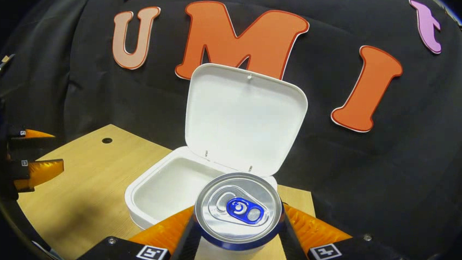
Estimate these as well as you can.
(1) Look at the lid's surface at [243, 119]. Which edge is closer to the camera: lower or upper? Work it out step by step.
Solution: Normal (right, down, forward): (-0.30, 0.39, -0.87)
Result: Upper.
